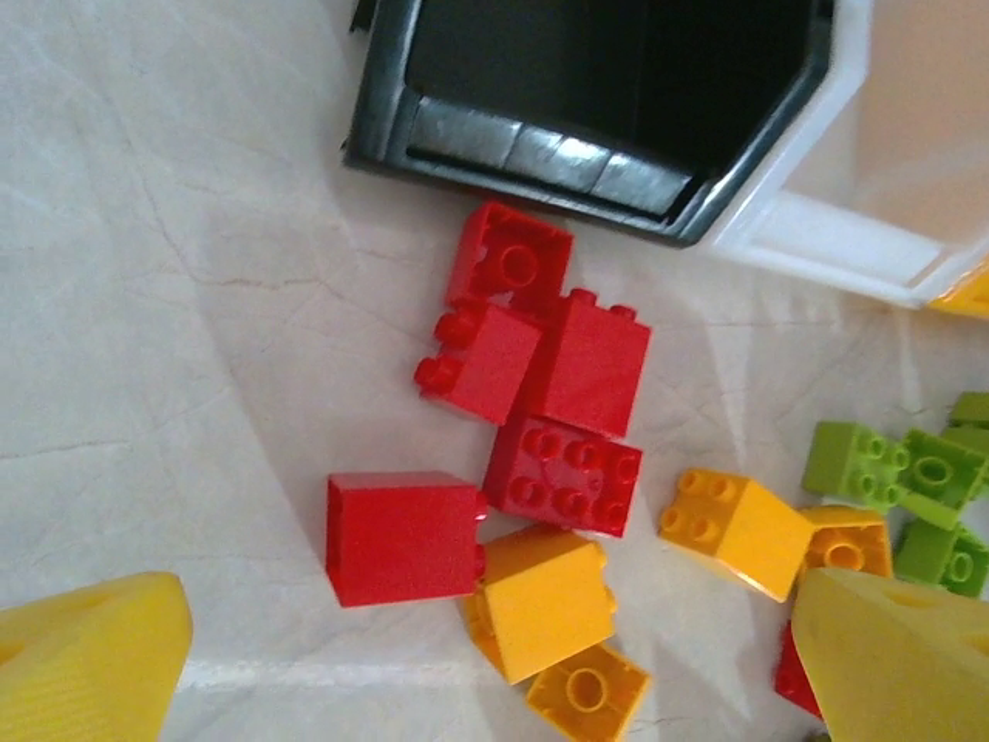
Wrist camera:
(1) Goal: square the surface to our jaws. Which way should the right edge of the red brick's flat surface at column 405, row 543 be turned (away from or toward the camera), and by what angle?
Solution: Turn it 20 degrees toward the camera
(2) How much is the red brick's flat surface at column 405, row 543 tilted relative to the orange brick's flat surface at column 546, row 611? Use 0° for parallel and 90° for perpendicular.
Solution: 2 degrees
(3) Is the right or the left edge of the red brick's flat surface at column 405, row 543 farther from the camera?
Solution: The right edge
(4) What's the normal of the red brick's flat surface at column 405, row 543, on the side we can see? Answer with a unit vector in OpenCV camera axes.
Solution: (0.36, -0.05, -0.93)
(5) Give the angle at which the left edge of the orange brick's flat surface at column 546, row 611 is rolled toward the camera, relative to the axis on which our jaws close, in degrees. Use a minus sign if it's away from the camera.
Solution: 21
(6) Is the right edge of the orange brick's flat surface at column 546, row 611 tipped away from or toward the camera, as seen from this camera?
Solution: Away from the camera
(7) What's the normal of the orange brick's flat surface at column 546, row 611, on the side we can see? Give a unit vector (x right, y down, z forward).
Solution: (0.38, -0.03, -0.93)
